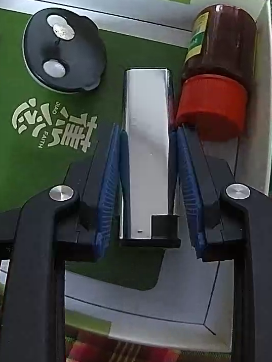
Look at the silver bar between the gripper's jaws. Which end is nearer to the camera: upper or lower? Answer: Lower.
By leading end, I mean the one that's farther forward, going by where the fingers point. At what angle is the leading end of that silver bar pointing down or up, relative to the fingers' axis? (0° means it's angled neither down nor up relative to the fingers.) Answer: Up by 38°.
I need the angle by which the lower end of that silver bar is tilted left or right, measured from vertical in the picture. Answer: Left by 1°.
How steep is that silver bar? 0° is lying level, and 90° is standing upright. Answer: 0°.
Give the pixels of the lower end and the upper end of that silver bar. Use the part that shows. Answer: 148,248 and 150,68
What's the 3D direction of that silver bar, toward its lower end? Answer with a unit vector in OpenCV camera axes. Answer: x=-0.03, y=0.97, z=-0.24
